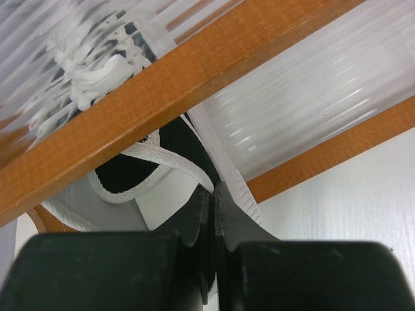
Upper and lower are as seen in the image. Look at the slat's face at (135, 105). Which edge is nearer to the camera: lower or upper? Lower
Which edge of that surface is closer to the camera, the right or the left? Right
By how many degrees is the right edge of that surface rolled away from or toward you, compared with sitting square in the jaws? 16° toward
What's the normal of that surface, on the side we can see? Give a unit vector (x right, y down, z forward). x=-0.30, y=-0.12, z=-0.94
